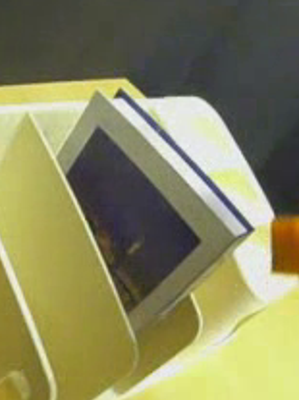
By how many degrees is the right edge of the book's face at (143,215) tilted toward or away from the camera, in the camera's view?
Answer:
toward by 38°
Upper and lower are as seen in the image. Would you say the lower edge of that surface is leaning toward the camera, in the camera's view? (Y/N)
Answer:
N
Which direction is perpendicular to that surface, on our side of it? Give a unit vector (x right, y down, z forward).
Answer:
x=-0.60, y=0.11, z=-0.79
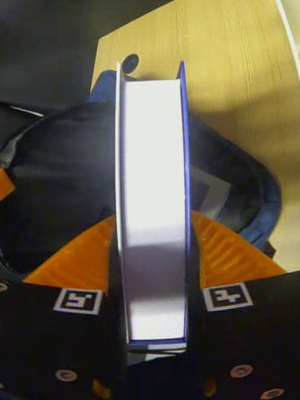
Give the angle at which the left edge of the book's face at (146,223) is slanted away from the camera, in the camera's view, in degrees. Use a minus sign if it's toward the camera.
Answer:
3
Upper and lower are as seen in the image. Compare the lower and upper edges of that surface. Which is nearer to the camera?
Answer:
upper
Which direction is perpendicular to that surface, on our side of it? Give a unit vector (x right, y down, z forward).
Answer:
x=-0.03, y=0.15, z=-0.99
